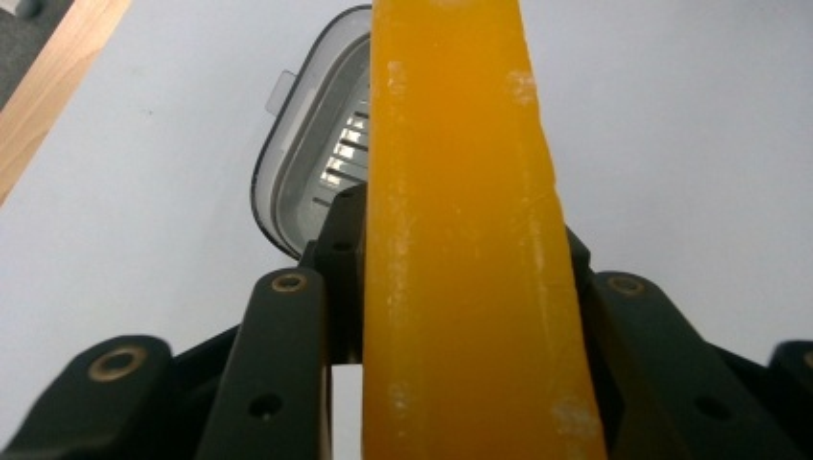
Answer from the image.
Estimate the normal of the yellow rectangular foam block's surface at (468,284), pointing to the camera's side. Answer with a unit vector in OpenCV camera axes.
(0.01, -0.34, -0.94)
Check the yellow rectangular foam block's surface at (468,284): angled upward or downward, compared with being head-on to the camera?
Up.
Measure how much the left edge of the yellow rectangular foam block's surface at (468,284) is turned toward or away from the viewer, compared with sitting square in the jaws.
0°.
